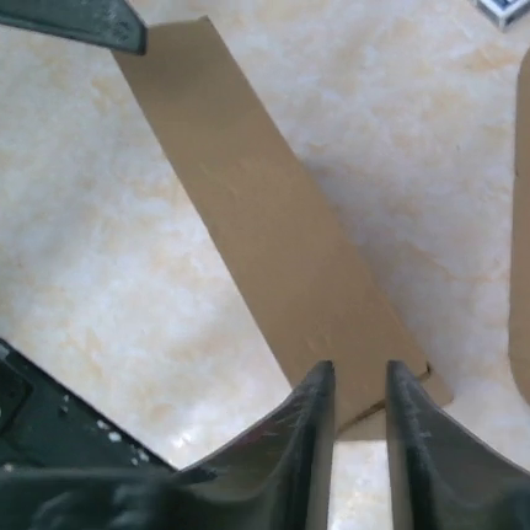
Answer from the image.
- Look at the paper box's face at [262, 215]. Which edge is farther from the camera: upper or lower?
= the upper edge
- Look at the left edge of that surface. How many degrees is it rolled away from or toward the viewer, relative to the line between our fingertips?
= toward the viewer by 10°
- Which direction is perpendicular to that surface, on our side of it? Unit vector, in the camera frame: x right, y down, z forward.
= (0.01, -0.52, -0.85)
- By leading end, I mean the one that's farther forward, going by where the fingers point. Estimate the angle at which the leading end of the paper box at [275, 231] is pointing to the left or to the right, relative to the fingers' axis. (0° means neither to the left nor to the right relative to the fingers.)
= to the left by 33°
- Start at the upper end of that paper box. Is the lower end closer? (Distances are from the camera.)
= yep
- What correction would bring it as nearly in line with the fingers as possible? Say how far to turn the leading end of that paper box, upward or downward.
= turn it downward by 18°
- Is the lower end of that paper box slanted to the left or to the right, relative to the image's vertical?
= to the right
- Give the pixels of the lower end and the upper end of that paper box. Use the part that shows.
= [383, 406] and [151, 29]
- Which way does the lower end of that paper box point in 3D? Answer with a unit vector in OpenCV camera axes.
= (0.44, 0.77, -0.47)
